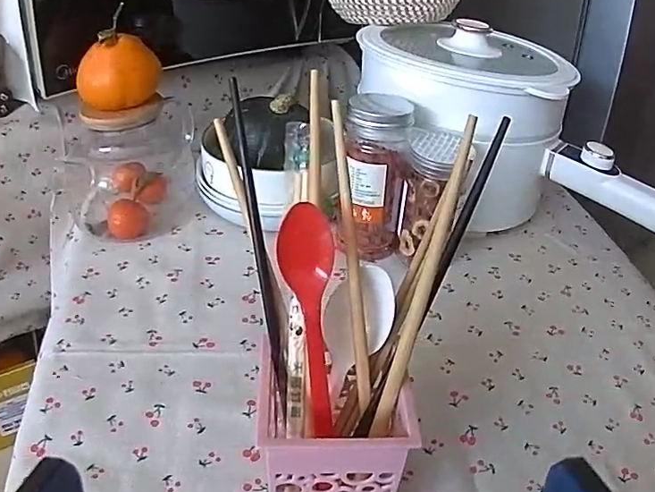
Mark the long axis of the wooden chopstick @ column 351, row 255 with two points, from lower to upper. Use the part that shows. column 366, row 411 and column 334, row 100
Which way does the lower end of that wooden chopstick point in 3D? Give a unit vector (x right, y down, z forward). x=0.11, y=0.98, z=0.16
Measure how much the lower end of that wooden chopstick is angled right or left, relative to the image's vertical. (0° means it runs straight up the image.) Right by 6 degrees.
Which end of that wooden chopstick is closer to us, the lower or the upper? The upper end.
